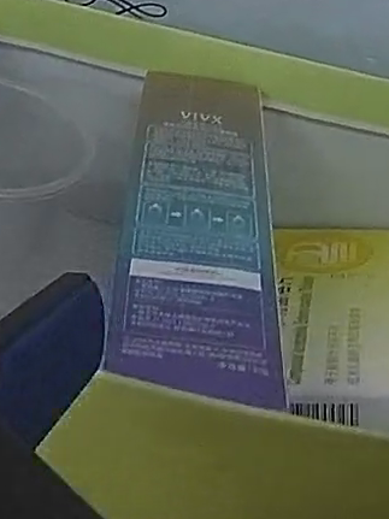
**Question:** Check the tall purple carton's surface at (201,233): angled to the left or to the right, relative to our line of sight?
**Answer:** Right.

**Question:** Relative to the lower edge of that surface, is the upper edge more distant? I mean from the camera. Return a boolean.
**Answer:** True

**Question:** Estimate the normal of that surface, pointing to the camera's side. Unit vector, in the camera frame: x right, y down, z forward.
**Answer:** [0.13, -0.77, -0.62]

